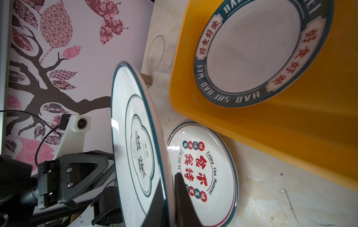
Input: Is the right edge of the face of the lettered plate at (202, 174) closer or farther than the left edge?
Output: closer
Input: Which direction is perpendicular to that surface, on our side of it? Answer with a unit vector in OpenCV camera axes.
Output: (-0.74, -0.09, -0.66)
